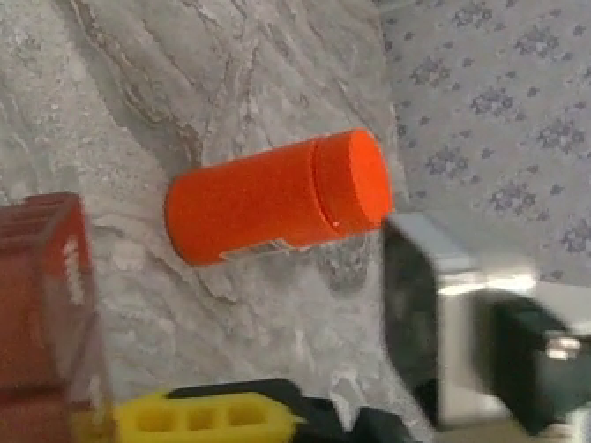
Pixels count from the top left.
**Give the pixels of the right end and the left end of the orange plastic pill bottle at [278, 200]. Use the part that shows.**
[387, 174] and [166, 227]

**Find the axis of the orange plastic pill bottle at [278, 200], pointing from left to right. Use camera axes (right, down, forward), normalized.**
[0.86, -0.19, -0.47]

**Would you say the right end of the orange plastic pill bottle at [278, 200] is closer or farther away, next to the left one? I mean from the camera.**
Closer.

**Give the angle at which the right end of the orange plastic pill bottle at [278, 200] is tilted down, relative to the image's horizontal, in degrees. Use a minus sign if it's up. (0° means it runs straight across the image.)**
-14

